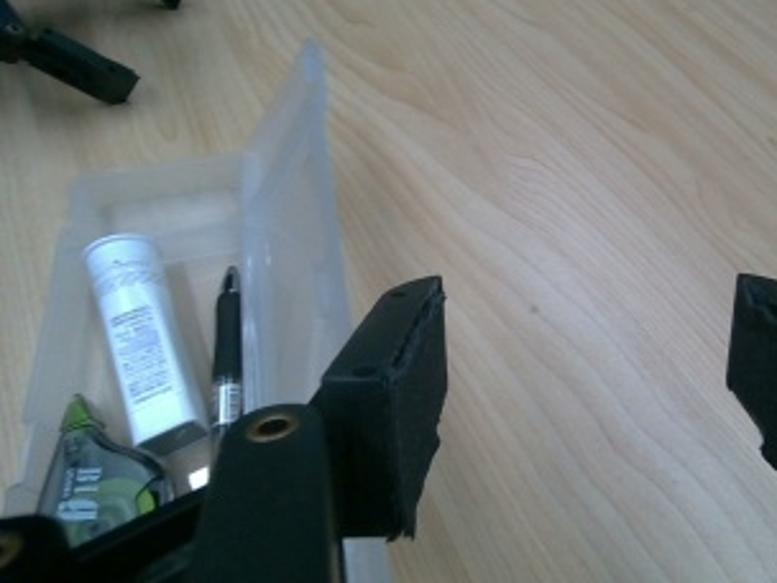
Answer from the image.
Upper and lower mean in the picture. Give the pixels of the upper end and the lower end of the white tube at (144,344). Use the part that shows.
(111,236) and (176,450)
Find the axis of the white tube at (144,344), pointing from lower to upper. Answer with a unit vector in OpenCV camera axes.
x=-0.40, y=-0.79, z=0.46
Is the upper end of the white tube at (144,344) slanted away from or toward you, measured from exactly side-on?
away from me
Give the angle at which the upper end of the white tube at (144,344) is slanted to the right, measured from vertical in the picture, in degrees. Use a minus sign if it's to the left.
-17
